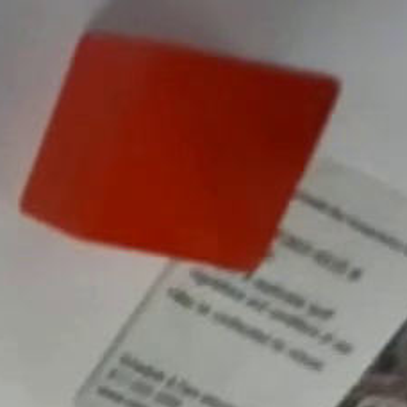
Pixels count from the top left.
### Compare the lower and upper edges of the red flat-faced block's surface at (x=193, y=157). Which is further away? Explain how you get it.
Normal (right, down, forward): [0.34, 0.25, -0.91]
Result: The lower edge

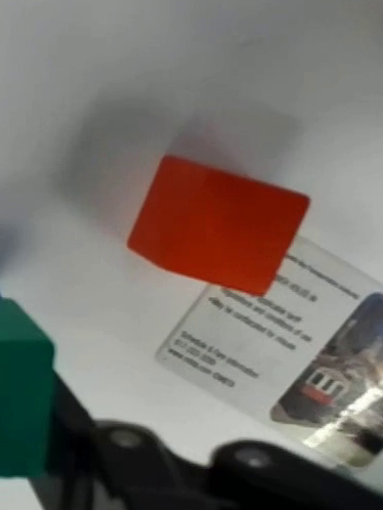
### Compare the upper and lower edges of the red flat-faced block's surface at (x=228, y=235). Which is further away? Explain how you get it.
Normal (right, down, forward): [0.33, 0.29, -0.90]
Result: The lower edge

